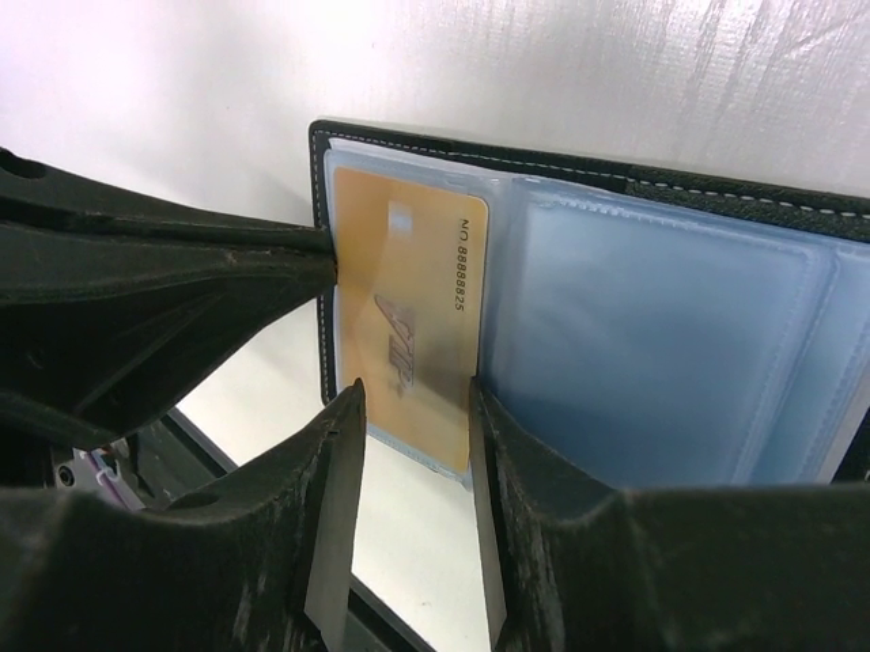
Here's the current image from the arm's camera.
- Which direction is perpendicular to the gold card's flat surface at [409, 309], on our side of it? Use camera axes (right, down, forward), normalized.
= x=-0.60, y=0.34, z=-0.72
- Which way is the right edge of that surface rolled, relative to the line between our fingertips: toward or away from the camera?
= Toward
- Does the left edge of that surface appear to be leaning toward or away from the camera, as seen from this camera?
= Away
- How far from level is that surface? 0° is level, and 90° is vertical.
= 2°
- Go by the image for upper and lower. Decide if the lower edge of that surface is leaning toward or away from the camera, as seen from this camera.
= Away
